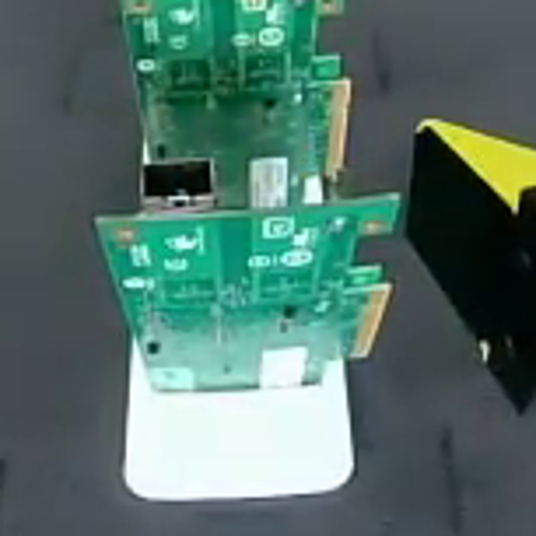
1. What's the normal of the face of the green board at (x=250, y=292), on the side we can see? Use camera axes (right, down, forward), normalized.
[0.07, 0.87, -0.49]
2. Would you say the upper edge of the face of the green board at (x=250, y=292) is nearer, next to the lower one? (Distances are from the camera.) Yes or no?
Yes.
